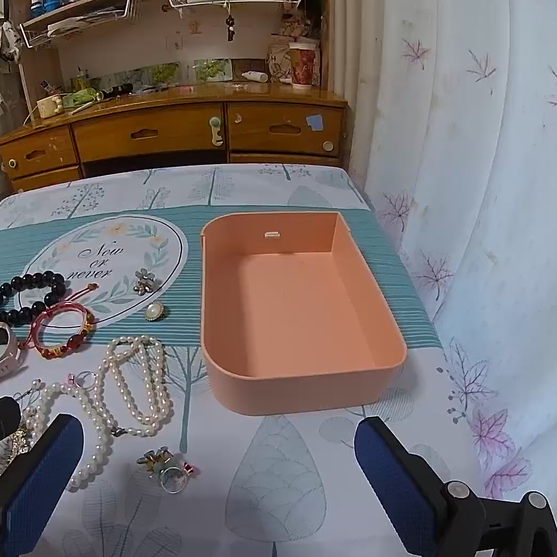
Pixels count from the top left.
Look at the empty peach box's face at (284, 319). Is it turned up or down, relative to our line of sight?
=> up
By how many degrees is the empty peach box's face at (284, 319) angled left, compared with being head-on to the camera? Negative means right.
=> -7
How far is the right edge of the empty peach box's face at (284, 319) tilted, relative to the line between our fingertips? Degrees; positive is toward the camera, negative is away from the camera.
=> 3
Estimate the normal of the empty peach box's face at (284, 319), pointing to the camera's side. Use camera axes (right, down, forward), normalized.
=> (0.07, -0.77, -0.64)
